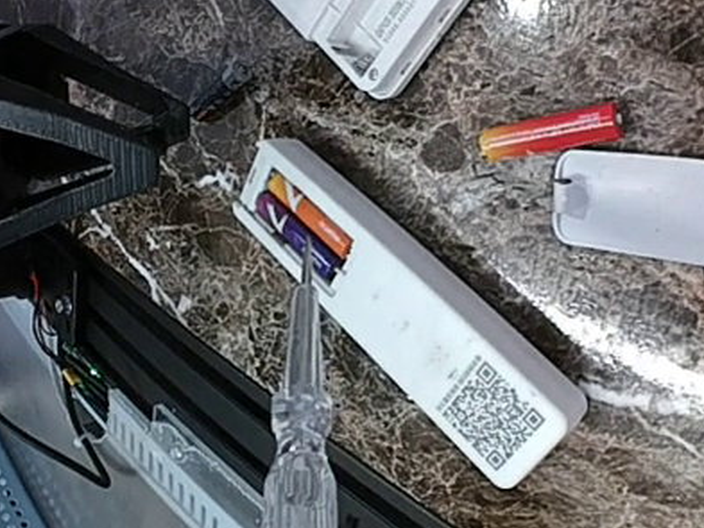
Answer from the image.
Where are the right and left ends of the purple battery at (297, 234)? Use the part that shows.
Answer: (337, 269) and (258, 198)
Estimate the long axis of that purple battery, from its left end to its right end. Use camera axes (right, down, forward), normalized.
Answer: [0.67, 0.59, -0.44]
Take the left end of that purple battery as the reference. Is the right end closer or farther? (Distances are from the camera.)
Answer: closer
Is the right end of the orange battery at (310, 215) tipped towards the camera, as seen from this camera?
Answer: yep
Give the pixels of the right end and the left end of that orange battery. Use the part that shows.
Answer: (349, 253) and (270, 177)
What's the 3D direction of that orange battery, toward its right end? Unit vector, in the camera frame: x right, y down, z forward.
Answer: [0.65, 0.63, -0.42]
